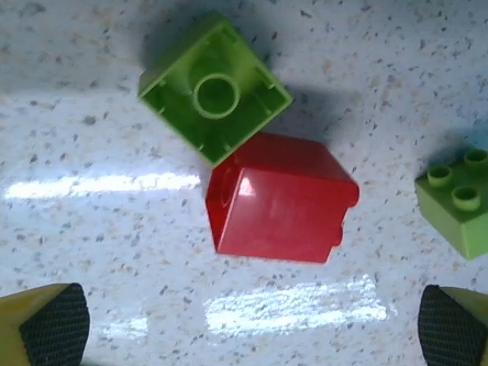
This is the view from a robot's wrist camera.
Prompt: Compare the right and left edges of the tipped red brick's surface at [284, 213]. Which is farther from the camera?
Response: Right.

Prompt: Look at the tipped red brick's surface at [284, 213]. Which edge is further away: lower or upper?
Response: Lower.

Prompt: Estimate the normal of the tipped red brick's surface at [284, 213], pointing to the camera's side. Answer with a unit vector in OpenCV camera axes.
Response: x=0.19, y=0.48, z=-0.86

